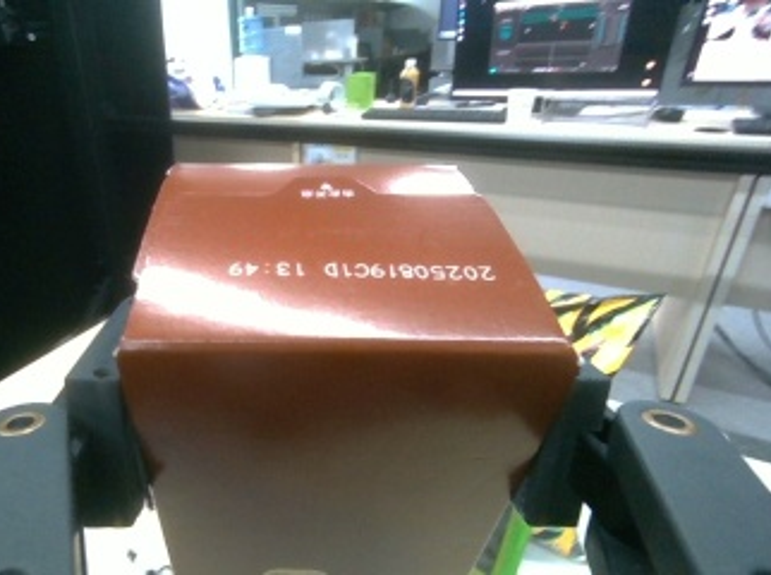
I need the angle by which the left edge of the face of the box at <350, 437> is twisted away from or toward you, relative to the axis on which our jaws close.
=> 1 deg away from me
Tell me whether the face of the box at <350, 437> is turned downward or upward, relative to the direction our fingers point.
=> Downward
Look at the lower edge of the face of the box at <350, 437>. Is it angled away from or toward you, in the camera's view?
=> Away from me
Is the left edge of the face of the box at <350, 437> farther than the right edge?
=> No
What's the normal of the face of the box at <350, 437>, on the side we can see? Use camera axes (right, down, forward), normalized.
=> [0.18, 0.58, -0.80]
